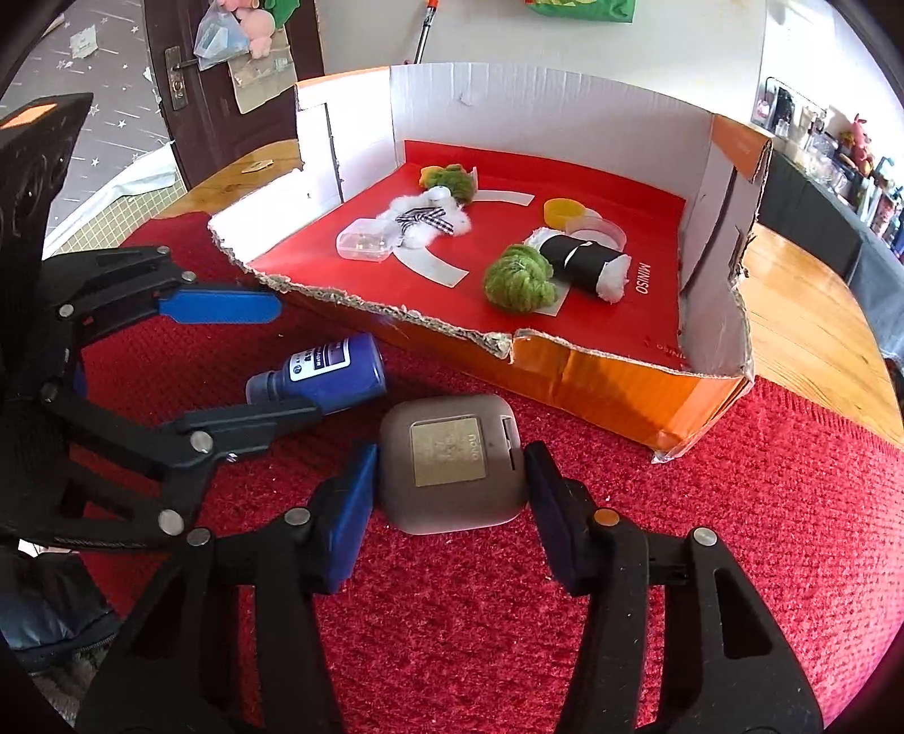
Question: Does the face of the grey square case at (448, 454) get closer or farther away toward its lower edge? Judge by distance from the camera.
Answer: closer

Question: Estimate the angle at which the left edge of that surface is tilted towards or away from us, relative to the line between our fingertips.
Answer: 3° away

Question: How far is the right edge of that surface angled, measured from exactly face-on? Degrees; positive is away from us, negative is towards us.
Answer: -3

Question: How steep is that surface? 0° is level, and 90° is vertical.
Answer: 1°

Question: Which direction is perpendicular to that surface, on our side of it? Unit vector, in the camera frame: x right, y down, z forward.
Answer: x=-0.05, y=-0.58, z=-0.81

